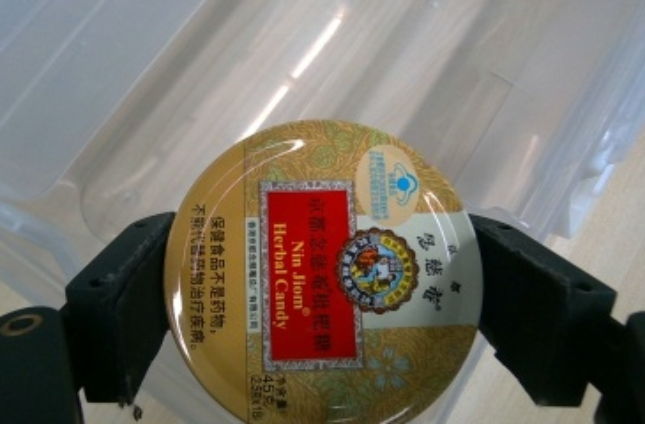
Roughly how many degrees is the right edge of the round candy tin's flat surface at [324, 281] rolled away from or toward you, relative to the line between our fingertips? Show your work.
Normal (right, down, forward): [0.11, -0.14, -0.98]
Line between the fingertips: [0.99, 0.00, 0.10]
Result: 1 deg away from me.
